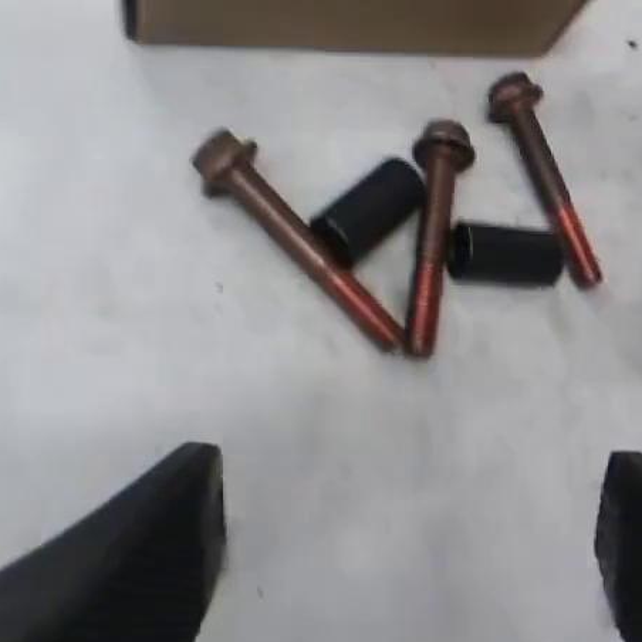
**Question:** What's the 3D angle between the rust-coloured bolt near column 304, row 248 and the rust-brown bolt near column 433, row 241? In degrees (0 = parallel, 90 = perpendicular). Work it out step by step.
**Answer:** Ends: upper column 204, row 142; lower column 397, row 346
Axis, lower to upper (right, down, forward): [-0.69, -0.73, -0.03]
Other ends: upper column 448, row 120; lower column 418, row 357
Other axis, lower to upper: [0.17, -0.93, 0.33]
Result: 56°

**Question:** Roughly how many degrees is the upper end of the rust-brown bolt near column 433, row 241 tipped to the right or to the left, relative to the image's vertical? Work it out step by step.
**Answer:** Ends: upper column 448, row 120; lower column 418, row 357
Result: to the right by 7°

